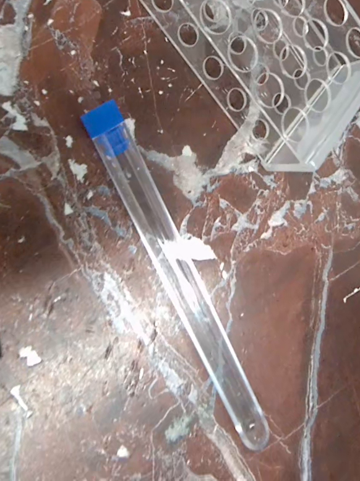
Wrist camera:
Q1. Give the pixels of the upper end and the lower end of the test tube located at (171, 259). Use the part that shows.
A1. (98, 106) and (261, 449)

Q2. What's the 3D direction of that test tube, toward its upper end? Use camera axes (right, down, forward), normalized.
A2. [-0.43, -0.82, -0.36]

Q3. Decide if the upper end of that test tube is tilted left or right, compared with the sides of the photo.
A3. left

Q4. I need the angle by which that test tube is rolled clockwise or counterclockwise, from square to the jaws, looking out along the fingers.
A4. counterclockwise by 27°

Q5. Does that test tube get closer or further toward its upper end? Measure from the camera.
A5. closer

